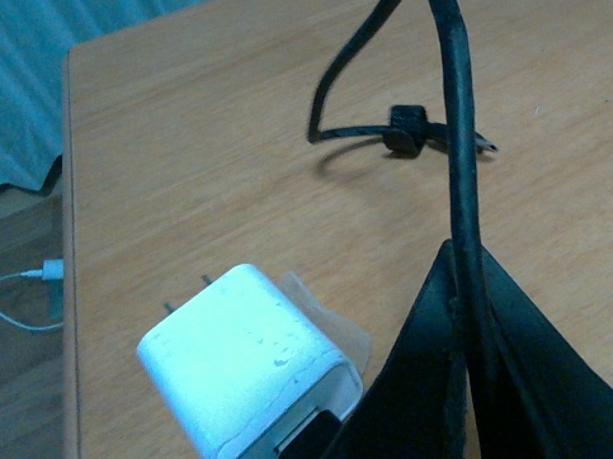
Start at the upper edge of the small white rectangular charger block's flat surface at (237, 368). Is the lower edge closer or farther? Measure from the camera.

Closer

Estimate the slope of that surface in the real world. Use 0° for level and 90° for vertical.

1 deg

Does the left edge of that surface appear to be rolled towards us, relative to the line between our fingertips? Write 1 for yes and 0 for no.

0

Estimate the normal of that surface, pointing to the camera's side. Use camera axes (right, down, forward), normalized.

[-0.30, -0.69, -0.66]

